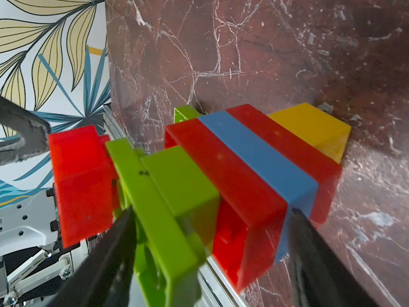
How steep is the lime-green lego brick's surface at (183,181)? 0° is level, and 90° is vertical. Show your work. Normal (right, down, forward): [0.10, -0.78, -0.62]
Up: [-0.83, 0.27, -0.49]
Result: 89 deg.
